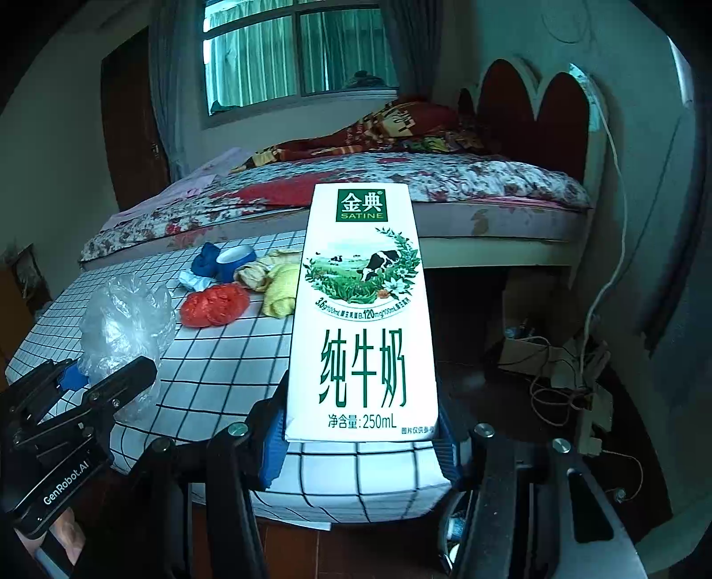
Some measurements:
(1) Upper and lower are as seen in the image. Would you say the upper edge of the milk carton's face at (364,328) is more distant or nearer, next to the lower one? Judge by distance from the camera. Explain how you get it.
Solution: Normal (right, down, forward): x=0.02, y=-0.53, z=-0.85
Result: more distant
